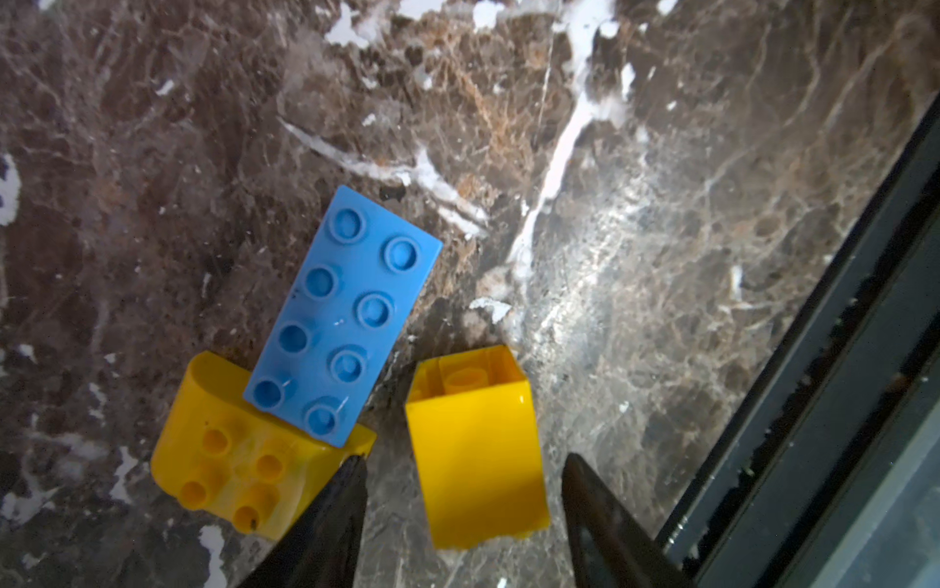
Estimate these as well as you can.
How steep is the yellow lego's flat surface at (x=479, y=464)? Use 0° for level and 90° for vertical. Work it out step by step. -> Normal (right, down, forward): (0.04, 0.12, -0.99)
Up: (0.05, 0.14, -0.99)
Result: 1 degree.
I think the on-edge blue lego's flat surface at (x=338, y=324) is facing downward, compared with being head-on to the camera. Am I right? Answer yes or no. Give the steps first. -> Normal (right, down, forward): (0.07, 0.15, -0.99)
Result: Yes.
